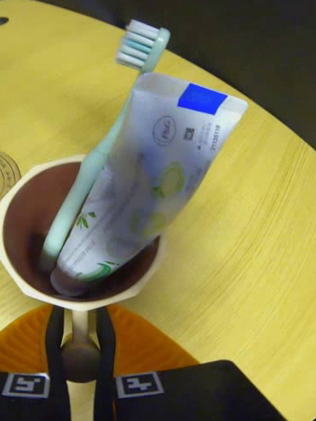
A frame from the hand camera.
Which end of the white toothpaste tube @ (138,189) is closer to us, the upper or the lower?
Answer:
Upper.
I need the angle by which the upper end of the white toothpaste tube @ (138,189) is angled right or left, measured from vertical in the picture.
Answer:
Right by 34 degrees.
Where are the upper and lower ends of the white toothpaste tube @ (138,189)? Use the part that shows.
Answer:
(205,80) and (62,292)
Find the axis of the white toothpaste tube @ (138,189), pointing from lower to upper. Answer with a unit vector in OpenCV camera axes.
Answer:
(0.49, -0.69, -0.54)
